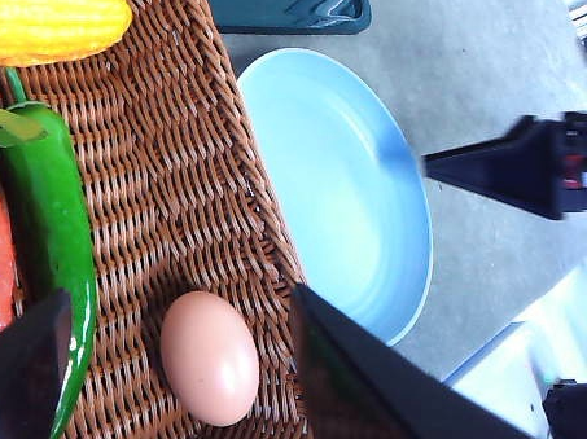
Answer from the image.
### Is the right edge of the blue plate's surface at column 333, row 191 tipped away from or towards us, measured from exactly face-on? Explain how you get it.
Normal (right, down, forward): [0.73, -0.20, -0.65]
Result: away from us

